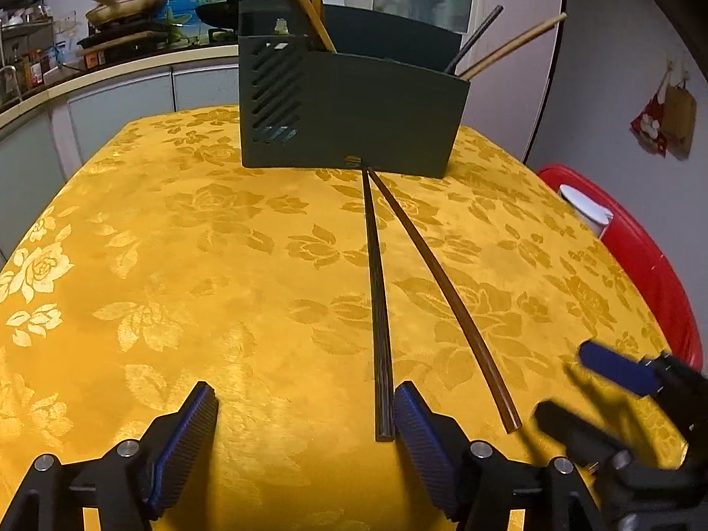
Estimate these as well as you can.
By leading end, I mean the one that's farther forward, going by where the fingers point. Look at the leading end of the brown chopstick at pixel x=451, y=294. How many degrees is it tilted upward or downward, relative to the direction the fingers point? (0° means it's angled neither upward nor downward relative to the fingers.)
35 degrees upward
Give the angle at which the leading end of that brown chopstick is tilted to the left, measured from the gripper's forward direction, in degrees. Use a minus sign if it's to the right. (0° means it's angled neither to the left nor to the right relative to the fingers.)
10
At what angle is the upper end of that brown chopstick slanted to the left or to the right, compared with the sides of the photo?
29 degrees to the left
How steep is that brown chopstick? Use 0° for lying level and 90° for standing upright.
0 degrees
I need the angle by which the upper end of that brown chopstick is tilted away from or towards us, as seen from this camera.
40 degrees away from us
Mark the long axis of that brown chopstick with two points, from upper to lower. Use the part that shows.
x=367, y=168 and x=515, y=431
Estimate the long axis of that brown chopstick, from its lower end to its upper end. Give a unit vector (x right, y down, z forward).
(-0.26, -0.67, 0.69)
